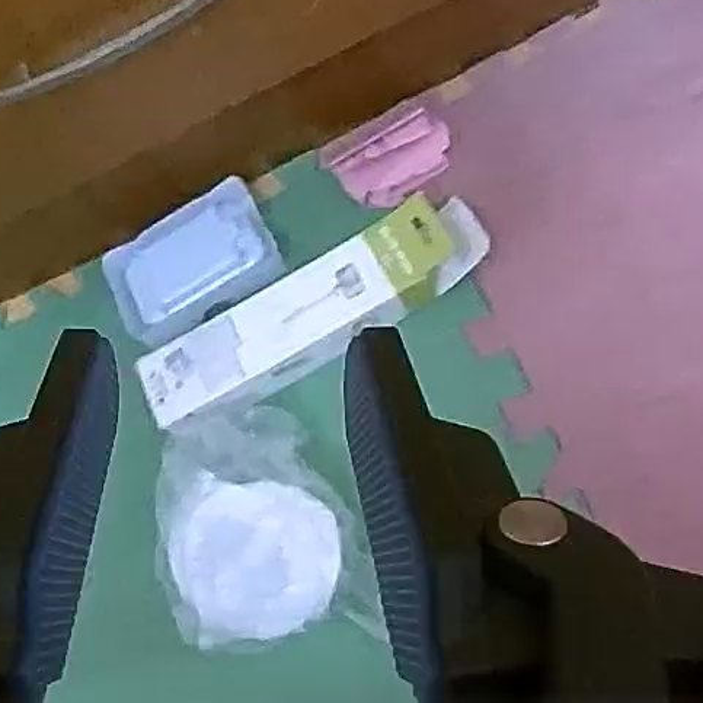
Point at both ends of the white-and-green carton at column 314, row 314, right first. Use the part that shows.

column 478, row 217 and column 146, row 405

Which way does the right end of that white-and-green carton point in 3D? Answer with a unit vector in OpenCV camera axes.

x=0.87, y=-0.49, z=-0.08

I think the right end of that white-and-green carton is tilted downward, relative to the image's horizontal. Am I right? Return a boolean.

false

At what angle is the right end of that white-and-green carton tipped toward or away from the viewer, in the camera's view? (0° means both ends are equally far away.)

toward by 6 degrees

